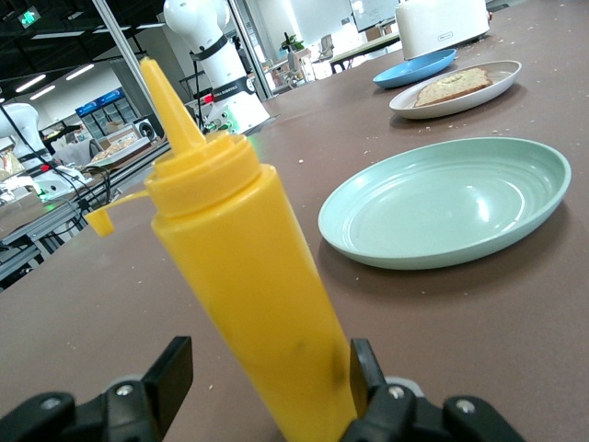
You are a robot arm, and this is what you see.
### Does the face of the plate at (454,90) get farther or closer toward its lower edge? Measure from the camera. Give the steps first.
Normal (right, down, forward): [-0.40, -0.82, -0.41]
Result: closer

